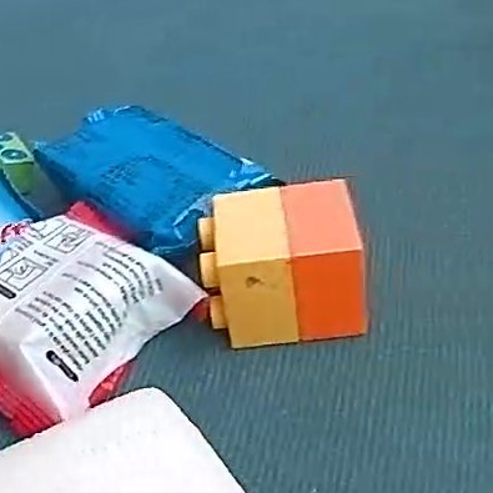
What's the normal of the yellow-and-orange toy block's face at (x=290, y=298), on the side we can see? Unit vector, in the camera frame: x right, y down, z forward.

x=0.06, y=0.60, z=-0.80

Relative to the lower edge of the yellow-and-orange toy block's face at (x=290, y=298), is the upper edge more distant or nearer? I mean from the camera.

nearer

